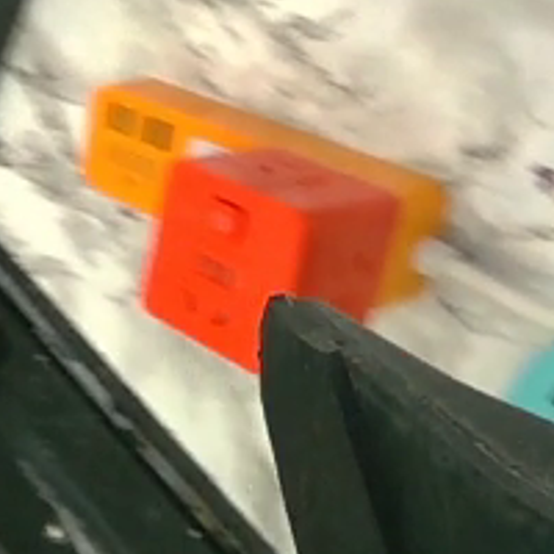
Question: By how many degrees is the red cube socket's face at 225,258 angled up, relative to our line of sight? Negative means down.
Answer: -10

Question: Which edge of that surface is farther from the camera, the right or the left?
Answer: Left.

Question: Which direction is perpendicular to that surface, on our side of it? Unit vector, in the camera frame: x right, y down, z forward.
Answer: x=-0.59, y=0.14, z=-0.79

